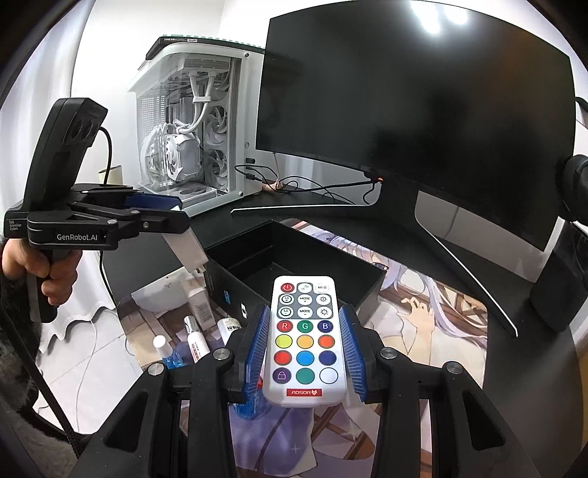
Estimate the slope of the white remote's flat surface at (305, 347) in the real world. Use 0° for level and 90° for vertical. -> 7°
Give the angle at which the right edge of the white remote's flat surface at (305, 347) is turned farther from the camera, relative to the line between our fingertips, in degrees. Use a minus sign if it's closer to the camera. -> 0
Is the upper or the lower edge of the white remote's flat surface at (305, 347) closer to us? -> lower
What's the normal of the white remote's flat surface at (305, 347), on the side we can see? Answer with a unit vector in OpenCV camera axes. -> [-0.02, -0.82, -0.58]
